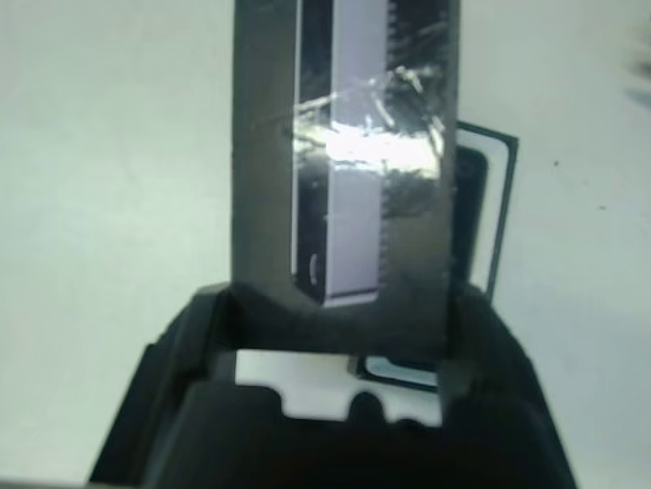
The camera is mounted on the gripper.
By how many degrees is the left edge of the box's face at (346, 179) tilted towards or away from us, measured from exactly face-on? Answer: 7° away
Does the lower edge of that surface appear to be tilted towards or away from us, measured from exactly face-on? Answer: towards
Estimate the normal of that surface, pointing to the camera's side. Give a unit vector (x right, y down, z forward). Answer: x=-0.18, y=-0.09, z=-0.98
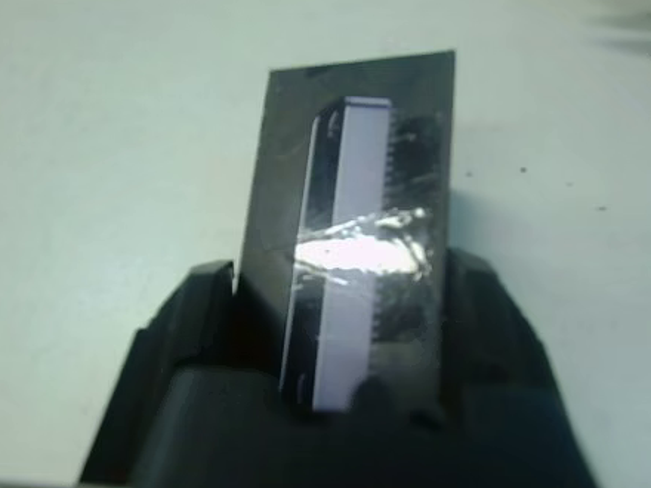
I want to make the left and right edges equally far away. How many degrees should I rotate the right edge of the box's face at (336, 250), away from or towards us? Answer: turn it 12° away from us
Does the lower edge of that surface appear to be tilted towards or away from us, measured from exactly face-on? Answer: towards
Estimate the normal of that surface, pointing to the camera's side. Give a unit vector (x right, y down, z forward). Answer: x=-0.21, y=-0.41, z=-0.89
